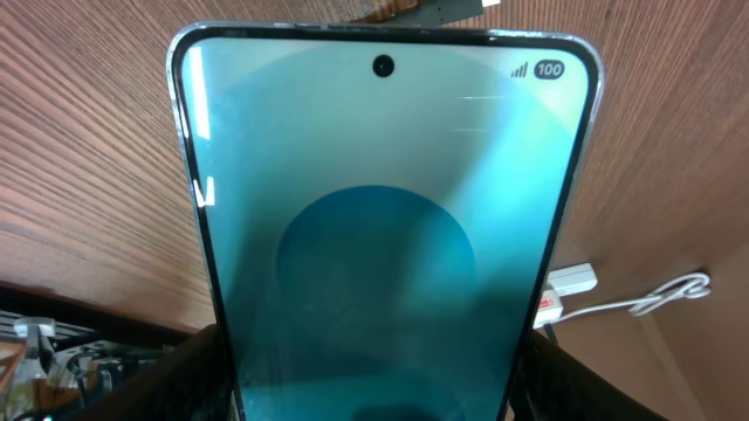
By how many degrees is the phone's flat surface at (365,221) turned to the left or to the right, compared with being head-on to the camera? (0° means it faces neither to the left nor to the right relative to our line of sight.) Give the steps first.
Normal (right, down, forward): [-0.03, 0.44, -0.90]
Result: left by 3°
